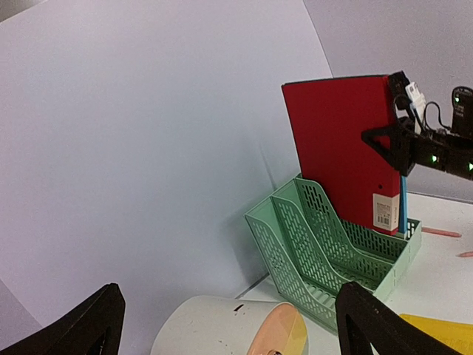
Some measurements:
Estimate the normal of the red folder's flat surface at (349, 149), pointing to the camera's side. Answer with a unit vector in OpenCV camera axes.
x=-0.80, y=0.47, z=-0.38
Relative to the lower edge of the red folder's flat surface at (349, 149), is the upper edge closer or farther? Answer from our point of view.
closer
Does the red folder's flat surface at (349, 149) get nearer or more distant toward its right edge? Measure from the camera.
nearer
